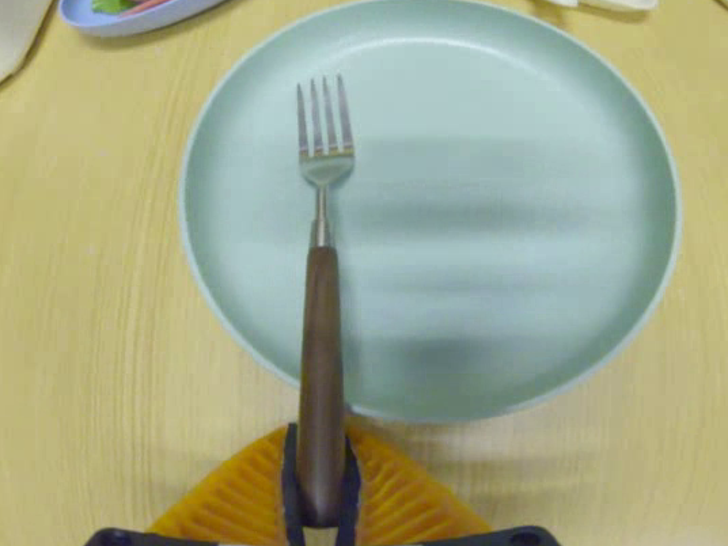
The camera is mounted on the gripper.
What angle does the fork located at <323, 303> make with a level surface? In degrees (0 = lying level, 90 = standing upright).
18°.
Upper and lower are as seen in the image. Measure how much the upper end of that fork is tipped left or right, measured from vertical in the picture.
1° right.
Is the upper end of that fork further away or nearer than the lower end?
Further away.
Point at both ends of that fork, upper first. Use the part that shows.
<327, 76> and <321, 526>
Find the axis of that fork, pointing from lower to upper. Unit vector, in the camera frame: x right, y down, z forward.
(-0.04, -0.84, 0.54)
